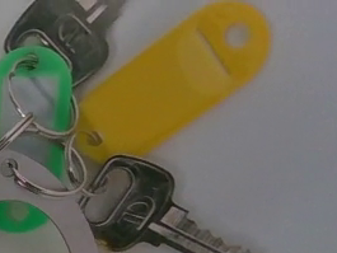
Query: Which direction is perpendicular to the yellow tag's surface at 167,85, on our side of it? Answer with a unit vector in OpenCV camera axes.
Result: x=0.32, y=-0.07, z=-0.95
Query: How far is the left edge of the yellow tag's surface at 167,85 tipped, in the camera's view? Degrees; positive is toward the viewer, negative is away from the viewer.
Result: 18
